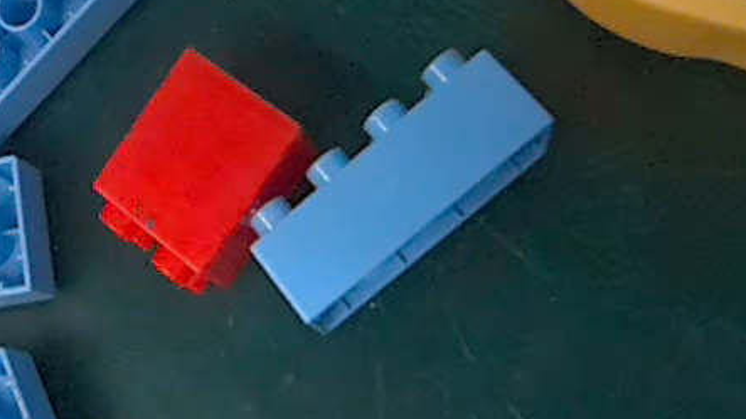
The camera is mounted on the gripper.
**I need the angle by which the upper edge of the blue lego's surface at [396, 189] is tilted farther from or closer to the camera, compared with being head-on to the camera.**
farther from the camera by 14 degrees

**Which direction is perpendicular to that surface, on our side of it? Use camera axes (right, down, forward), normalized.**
x=-0.07, y=-0.23, z=-0.97

